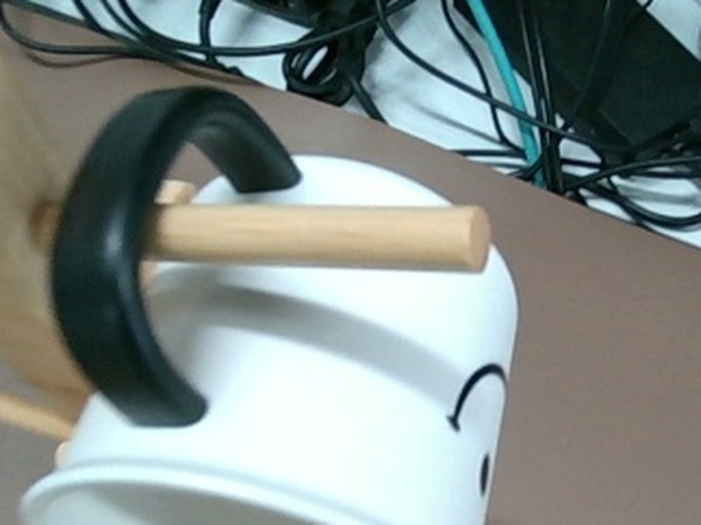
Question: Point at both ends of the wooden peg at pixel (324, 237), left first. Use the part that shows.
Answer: (147, 235) and (491, 238)

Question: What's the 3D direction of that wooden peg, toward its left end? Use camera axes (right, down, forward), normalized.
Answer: (-0.87, -0.01, 0.50)

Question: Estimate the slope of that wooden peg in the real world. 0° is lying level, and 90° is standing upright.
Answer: 23°

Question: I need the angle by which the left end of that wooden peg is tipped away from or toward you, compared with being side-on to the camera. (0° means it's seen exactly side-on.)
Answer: 33° away from me

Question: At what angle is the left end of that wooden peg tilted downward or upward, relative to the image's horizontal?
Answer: 0°

